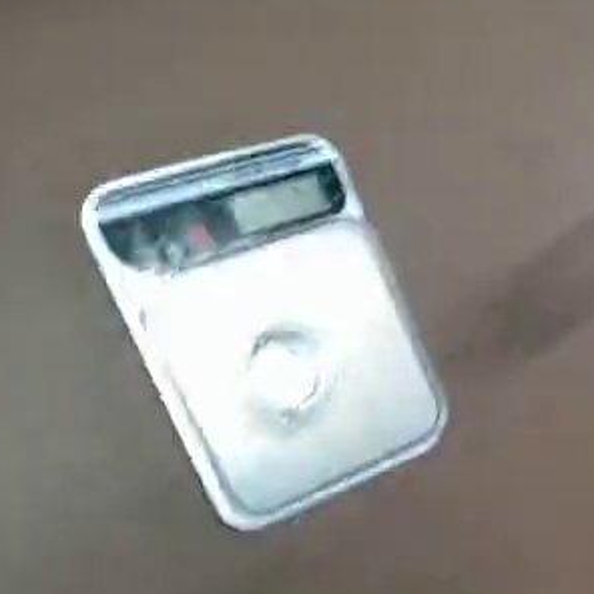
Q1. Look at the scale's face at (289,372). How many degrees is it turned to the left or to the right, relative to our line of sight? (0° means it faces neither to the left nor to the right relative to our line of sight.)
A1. to the right by 8 degrees

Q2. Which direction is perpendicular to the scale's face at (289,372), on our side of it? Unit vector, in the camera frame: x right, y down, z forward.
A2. (0.16, -0.17, -0.97)

